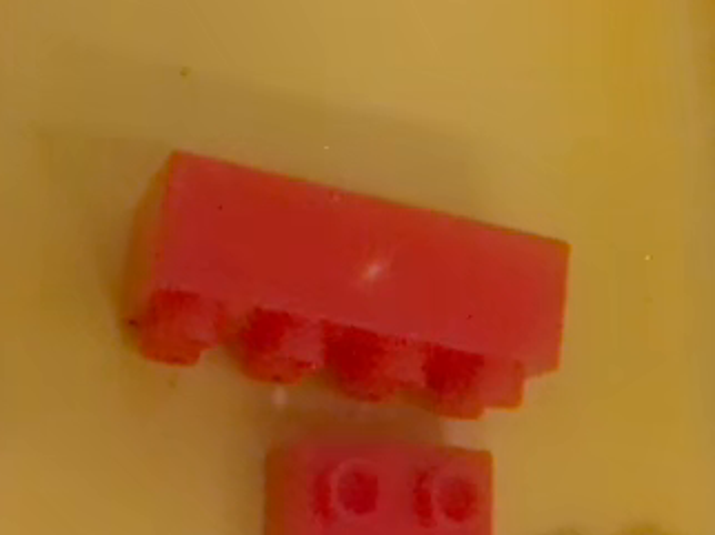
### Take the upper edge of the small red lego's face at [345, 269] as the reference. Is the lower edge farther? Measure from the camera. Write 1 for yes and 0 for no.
0

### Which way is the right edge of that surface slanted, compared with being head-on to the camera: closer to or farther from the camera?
Farther.

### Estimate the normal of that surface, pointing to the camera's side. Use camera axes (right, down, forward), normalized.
(0.30, -0.21, -0.93)

